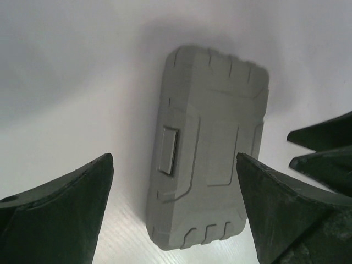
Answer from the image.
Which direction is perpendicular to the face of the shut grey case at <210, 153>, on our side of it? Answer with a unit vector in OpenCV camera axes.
[0.48, 0.13, -0.87]
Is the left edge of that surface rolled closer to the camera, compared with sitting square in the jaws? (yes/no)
yes
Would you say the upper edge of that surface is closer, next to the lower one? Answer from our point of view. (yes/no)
yes
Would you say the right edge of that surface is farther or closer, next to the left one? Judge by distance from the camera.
farther
